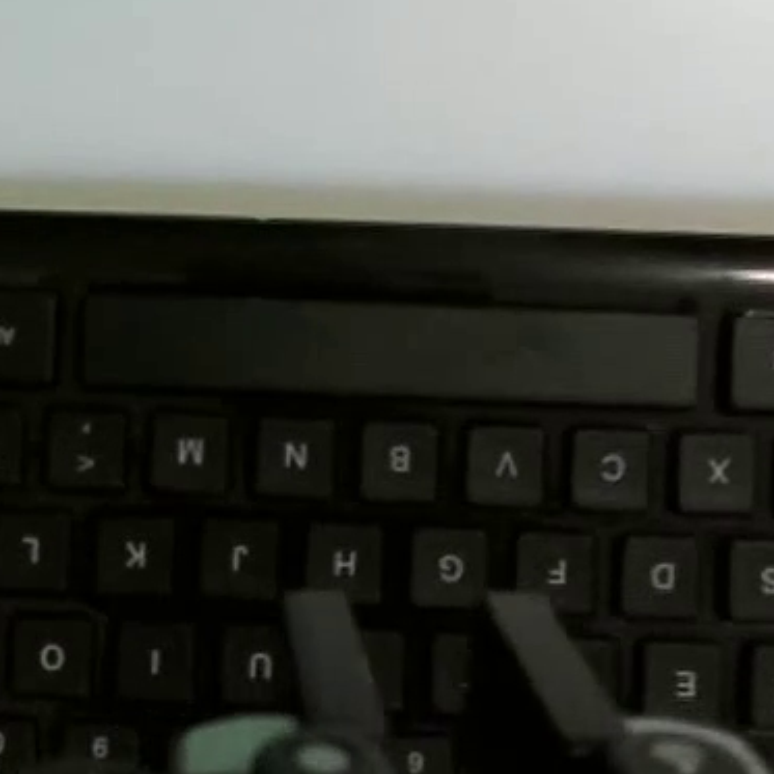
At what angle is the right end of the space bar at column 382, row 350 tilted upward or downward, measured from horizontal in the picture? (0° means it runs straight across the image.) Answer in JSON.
{"direction": "down", "degrees": 3}
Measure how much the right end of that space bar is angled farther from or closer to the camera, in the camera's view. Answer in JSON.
{"direction": "farther", "degrees": 7}
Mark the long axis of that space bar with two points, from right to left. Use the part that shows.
column 700, row 366 and column 83, row 336
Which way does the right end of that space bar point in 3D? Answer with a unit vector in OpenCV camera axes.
[0.99, 0.06, 0.12]
